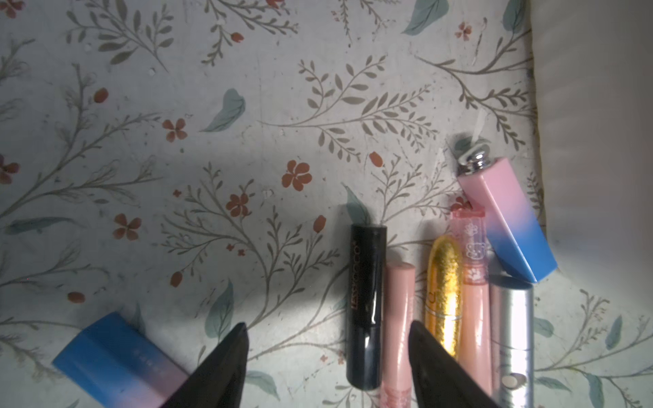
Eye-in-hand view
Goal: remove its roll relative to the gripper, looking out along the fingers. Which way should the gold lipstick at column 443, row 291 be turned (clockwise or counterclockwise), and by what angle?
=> Turn it counterclockwise by 1 degree
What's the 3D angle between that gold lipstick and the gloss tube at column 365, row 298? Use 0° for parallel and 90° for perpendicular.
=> 3 degrees
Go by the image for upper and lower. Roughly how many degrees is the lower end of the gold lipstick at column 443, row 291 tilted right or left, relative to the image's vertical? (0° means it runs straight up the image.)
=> Left by 1 degree
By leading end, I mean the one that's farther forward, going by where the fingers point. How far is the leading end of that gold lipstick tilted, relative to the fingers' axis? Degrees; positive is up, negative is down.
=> 63
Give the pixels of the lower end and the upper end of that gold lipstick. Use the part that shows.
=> column 443, row 355 and column 444, row 235
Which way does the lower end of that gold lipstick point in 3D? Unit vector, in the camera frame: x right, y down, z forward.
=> (-0.01, 1.00, 0.00)
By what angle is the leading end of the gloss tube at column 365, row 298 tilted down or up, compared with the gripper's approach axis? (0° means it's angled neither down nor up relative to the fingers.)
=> Up by 66 degrees
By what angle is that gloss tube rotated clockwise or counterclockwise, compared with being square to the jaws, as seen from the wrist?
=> Clockwise by 1 degree
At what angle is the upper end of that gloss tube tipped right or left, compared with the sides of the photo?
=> Right by 1 degree
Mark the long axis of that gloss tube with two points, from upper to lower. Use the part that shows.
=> column 366, row 224 and column 363, row 390
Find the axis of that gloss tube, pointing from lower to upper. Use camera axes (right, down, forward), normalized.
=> (0.01, -1.00, -0.05)
